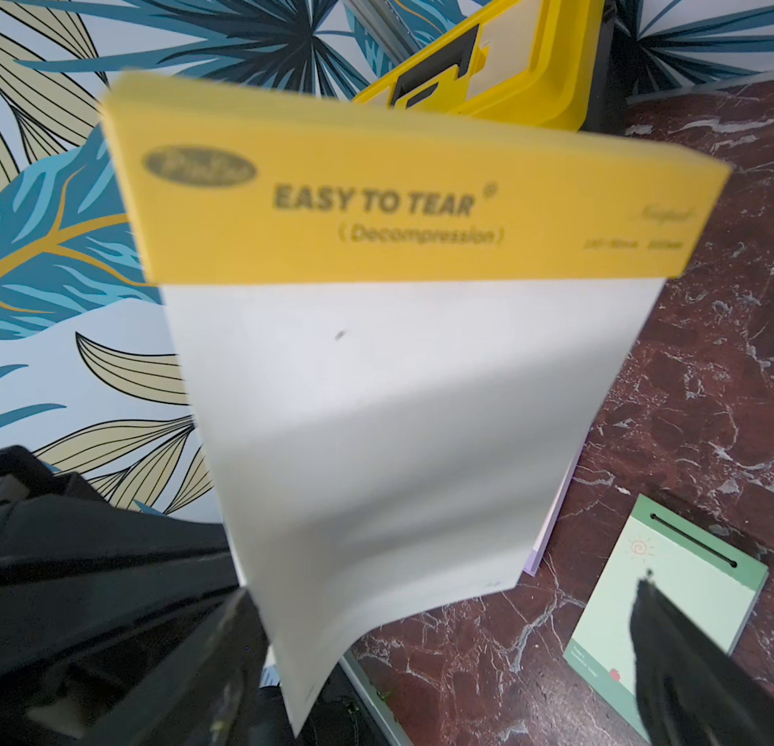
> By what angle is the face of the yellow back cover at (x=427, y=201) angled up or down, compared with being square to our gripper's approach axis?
down by 10 deg
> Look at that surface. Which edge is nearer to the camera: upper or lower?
the upper edge
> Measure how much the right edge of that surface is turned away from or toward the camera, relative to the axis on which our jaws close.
away from the camera by 16 deg
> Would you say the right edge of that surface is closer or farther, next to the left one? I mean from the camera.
farther
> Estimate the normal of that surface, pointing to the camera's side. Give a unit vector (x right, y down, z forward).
(0.16, 0.59, -0.79)
